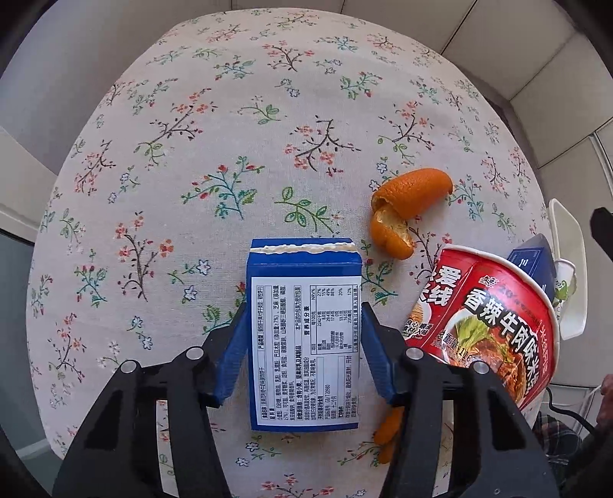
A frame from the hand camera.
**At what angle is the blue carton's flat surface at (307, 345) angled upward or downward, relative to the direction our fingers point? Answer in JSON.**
{"direction": "up", "degrees": 28}

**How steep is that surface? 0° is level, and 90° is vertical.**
5 deg

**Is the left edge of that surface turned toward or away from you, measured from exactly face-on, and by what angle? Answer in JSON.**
{"direction": "toward", "degrees": 3}

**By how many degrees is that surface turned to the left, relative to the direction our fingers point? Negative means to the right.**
-2

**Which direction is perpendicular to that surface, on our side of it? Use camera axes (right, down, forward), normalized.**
[0.05, -0.23, -0.97]

